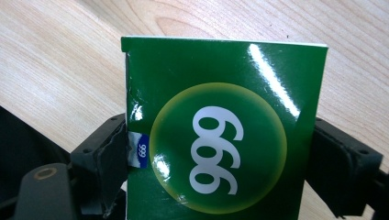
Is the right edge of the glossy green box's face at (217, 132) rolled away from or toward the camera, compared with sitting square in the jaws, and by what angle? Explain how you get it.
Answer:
Normal (right, down, forward): x=-0.08, y=0.19, z=-0.98
Line between the fingertips: x=1.00, y=0.01, z=0.01
Result: 5° toward the camera
